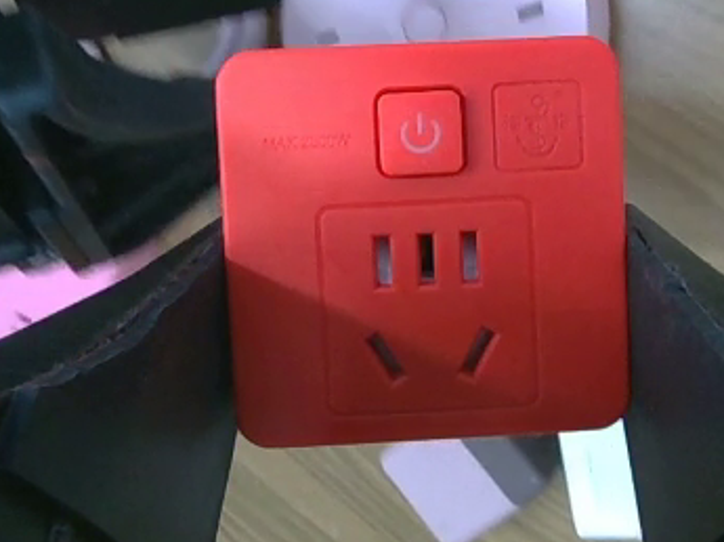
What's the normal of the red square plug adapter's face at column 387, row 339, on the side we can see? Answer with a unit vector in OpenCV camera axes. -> (-0.10, 0.18, -0.98)
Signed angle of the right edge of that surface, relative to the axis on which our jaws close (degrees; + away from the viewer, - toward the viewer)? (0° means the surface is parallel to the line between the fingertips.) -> 2
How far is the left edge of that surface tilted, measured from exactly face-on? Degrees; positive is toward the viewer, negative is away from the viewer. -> -4
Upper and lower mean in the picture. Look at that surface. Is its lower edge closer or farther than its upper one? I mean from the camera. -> Farther
